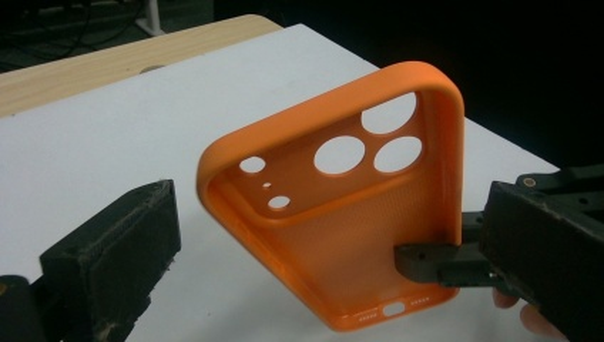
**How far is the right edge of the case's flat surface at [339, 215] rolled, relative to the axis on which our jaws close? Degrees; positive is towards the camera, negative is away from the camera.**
-6

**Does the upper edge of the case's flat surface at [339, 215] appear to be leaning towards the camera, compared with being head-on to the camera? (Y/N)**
Y

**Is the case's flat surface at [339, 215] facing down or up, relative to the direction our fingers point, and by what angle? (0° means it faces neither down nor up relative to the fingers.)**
25 deg down

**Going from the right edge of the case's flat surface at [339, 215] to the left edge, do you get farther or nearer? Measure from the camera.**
nearer

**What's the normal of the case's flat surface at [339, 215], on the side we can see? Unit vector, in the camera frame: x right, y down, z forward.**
(0.10, 0.67, -0.73)

